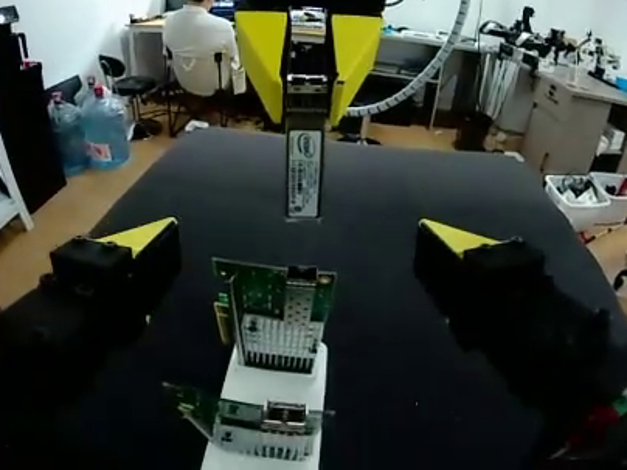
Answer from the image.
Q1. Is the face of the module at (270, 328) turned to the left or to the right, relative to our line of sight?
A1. To the left

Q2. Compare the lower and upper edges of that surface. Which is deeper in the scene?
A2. The lower edge

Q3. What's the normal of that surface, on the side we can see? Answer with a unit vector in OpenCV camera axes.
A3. x=-0.09, y=0.62, z=-0.78

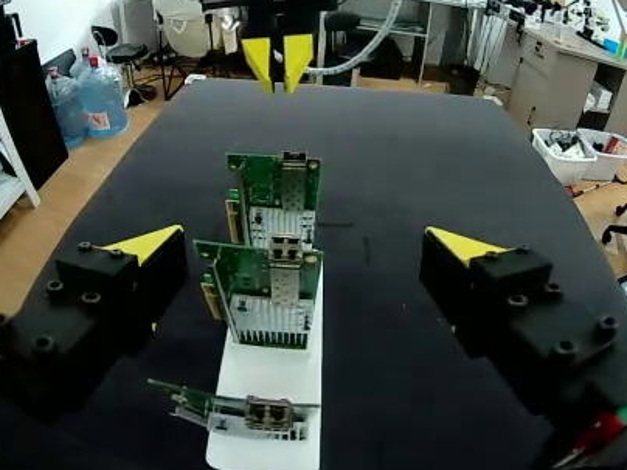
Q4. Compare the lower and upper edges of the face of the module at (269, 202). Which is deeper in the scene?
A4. The lower edge

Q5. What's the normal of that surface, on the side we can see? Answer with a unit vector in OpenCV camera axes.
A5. x=-0.02, y=0.67, z=-0.74

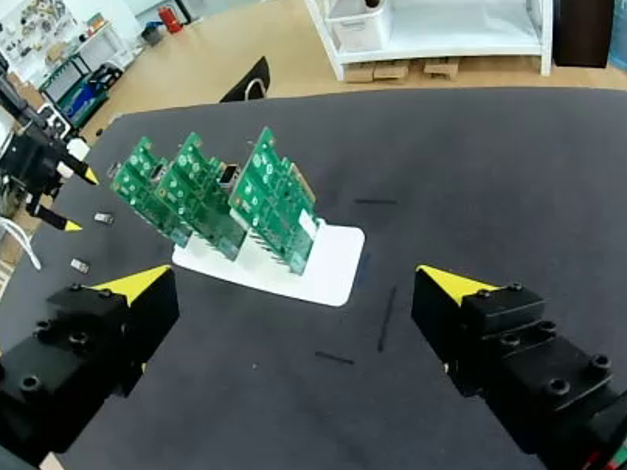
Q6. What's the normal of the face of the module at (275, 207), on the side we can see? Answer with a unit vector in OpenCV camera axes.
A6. x=0.90, y=0.12, z=-0.43

